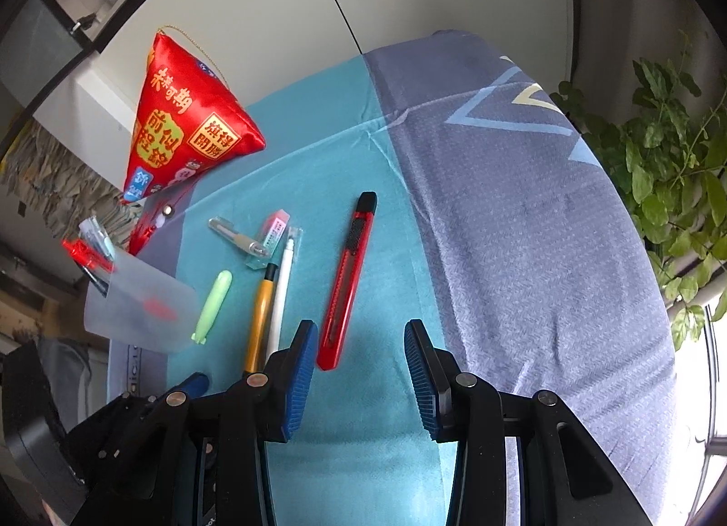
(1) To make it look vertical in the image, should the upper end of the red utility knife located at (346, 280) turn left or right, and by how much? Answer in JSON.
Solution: {"turn": "left", "degrees": 14}
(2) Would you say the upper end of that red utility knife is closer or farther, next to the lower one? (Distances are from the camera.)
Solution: Farther
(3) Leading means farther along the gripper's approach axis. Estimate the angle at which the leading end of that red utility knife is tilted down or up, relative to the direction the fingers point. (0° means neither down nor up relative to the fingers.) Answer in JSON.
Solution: {"direction": "up", "degrees": 58}
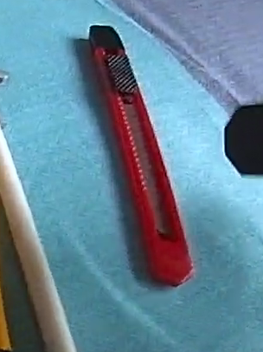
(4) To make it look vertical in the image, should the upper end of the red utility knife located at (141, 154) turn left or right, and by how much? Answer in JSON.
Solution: {"turn": "right", "degrees": 17}
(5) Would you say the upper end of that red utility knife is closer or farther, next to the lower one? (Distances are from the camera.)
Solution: Farther
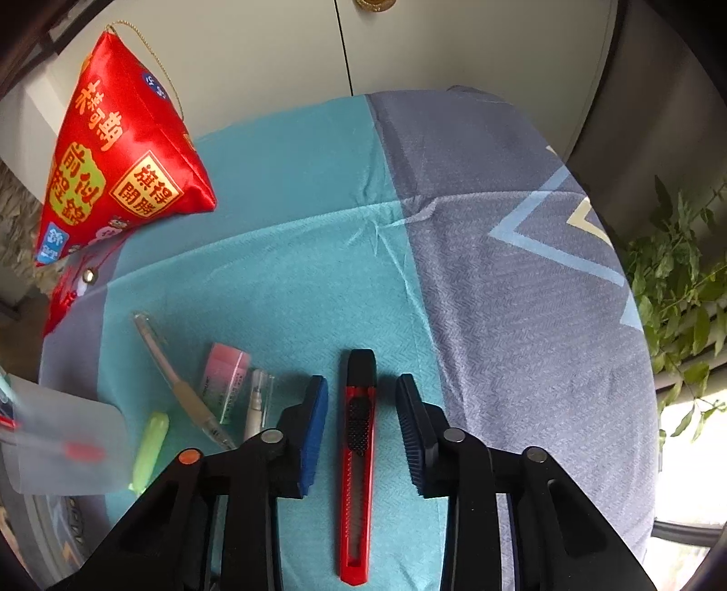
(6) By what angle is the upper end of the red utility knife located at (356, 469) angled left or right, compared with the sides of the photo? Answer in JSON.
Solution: {"direction": "right", "degrees": 2}
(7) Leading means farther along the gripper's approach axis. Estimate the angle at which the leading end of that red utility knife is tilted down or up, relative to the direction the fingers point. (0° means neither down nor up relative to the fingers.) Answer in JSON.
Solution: {"direction": "up", "degrees": 59}
